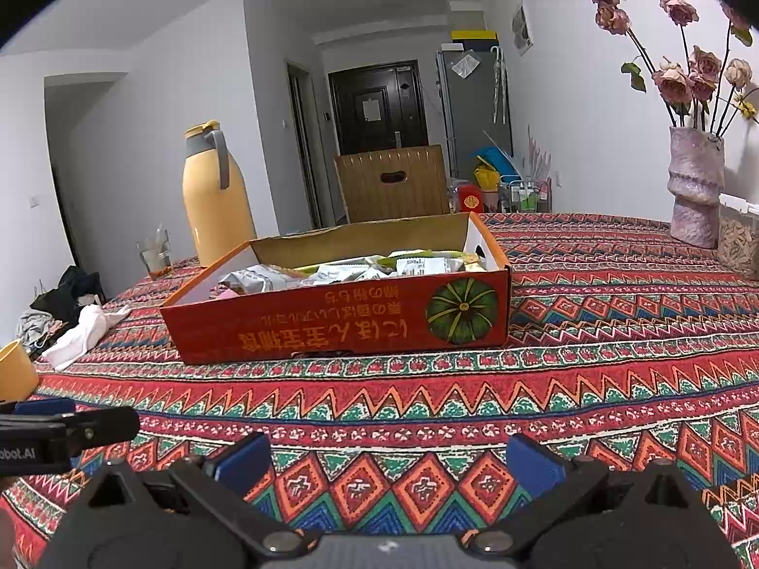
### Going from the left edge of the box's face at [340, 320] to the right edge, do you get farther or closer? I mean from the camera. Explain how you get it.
Normal (right, down, forward): (-0.09, 0.44, -0.89)
Result: Closer

